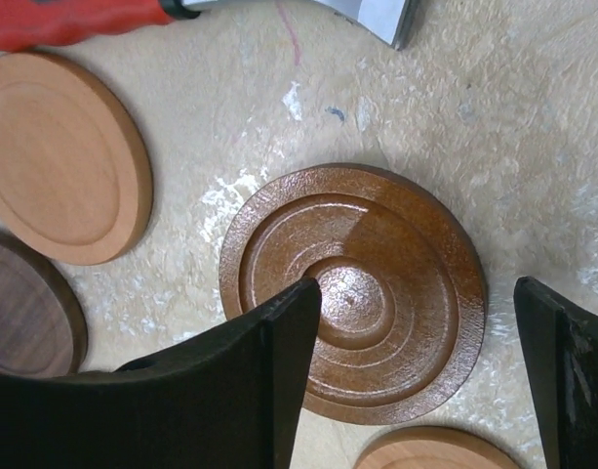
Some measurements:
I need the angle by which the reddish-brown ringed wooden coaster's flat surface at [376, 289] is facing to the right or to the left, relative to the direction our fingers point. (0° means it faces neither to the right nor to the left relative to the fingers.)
13° left
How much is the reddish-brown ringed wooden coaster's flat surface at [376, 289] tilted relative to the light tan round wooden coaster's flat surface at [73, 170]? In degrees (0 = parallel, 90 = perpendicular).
1°
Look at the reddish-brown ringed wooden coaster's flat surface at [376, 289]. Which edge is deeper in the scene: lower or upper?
lower
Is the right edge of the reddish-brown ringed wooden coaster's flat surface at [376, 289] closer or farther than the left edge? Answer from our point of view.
closer
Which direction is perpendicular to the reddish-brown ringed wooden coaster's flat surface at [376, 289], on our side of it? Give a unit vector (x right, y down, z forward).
x=-0.44, y=0.30, z=-0.85
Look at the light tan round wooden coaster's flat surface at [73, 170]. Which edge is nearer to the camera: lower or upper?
upper
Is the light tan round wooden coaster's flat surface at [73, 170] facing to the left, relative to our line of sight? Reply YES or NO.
YES
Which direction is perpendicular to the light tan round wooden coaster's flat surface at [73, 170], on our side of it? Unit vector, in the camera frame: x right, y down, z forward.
x=-0.46, y=0.29, z=-0.84
